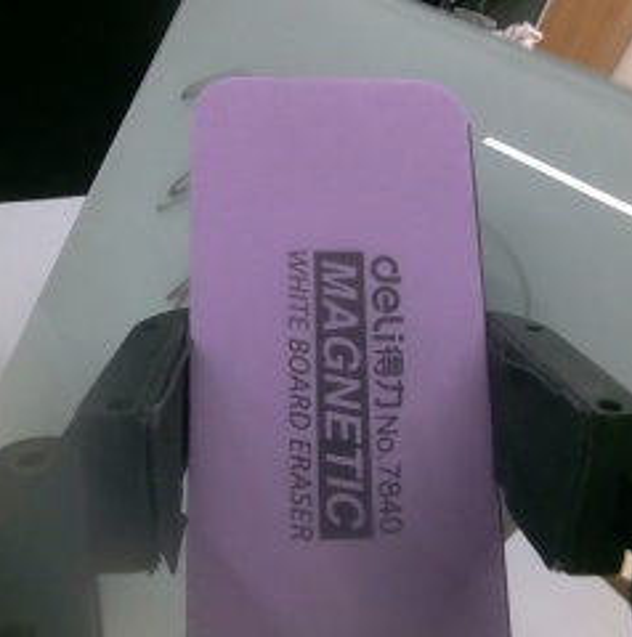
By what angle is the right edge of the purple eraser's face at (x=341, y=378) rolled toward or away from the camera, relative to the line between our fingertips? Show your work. Normal (right, down, forward): x=0.04, y=-0.13, z=-0.99
Line between the fingertips: x=1.00, y=0.01, z=0.06
Result: 1 degree toward the camera
